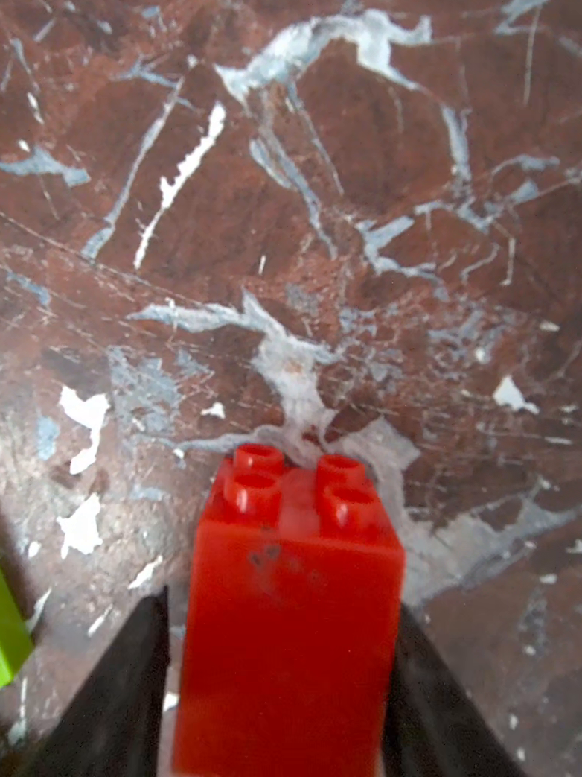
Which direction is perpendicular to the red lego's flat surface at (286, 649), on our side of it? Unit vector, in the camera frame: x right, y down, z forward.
(0.02, 0.12, -0.99)
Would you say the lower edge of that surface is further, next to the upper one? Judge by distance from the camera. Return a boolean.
true
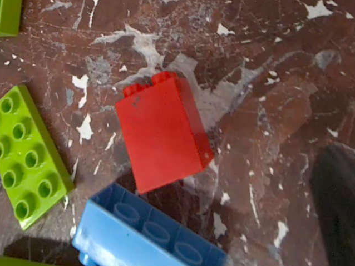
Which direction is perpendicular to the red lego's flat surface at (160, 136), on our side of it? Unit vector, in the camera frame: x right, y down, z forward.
(-0.23, 0.13, -0.96)
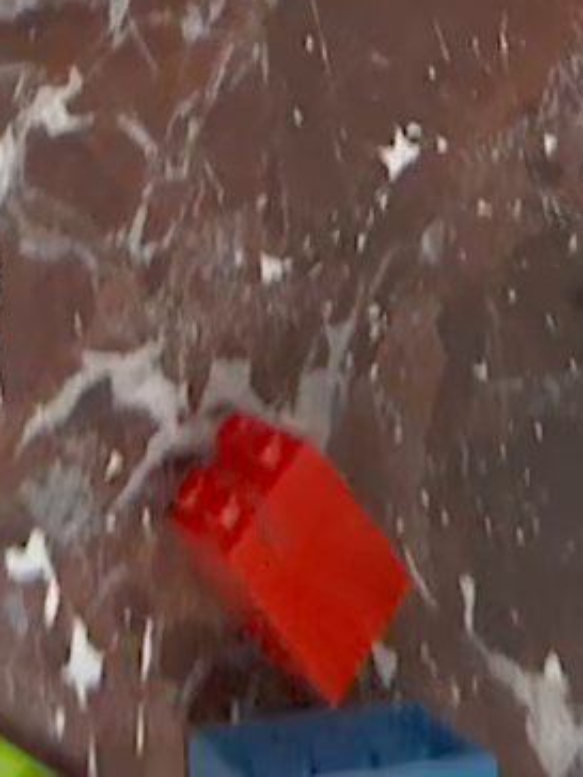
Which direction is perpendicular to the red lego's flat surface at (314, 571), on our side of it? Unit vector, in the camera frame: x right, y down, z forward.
(0.52, 0.13, -0.84)
